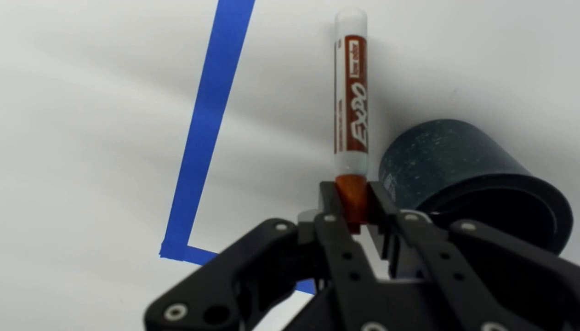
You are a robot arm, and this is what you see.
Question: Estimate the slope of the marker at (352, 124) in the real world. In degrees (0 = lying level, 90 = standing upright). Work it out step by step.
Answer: Ends: upper (350, 7); lower (353, 232)
Axis, lower to upper (right, down, forward): (0.03, -0.97, 0.25)
Up: (-0.02, 0.51, -0.86)
Result: 45 deg

